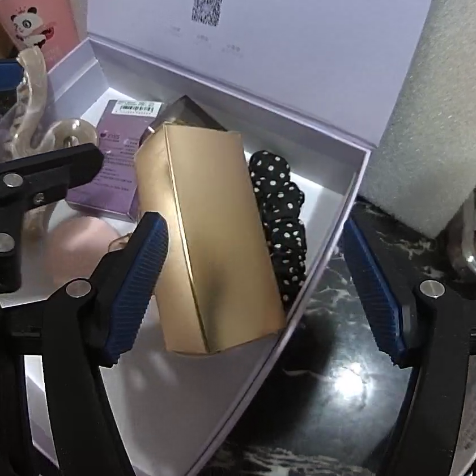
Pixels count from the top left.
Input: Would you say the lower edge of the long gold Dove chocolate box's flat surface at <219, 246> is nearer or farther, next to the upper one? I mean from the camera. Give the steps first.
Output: Normal (right, down, forward): [0.57, -0.23, -0.79]
Result: nearer
